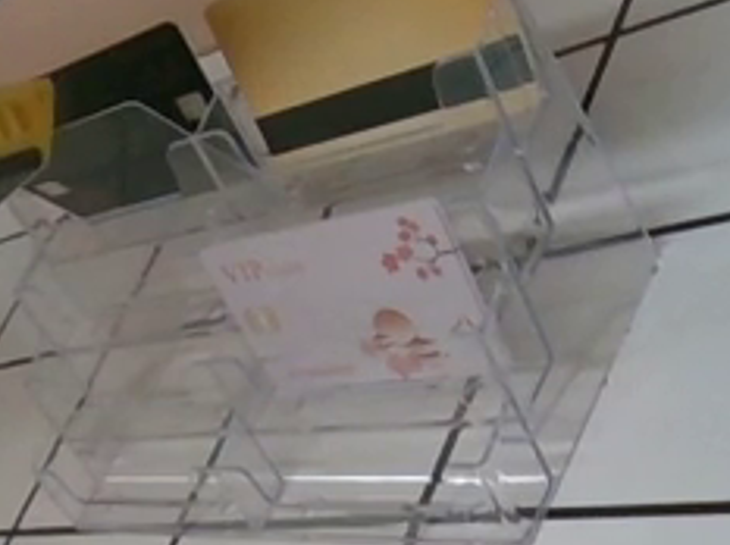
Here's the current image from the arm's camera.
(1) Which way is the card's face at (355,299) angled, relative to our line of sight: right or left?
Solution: Left.
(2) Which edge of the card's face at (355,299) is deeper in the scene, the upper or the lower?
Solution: Lower.
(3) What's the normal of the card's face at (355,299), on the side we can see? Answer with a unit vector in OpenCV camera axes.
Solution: [-0.46, 0.57, -0.68]
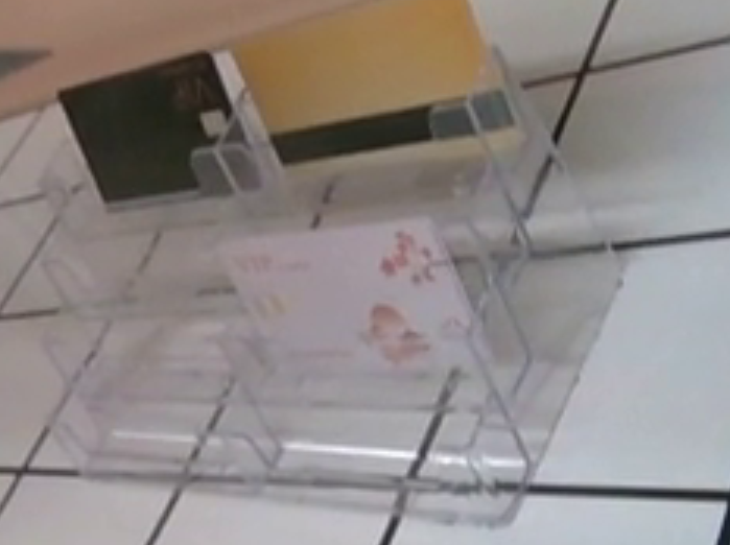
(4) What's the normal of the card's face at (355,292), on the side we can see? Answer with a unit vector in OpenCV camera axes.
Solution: [-0.47, 0.56, -0.68]
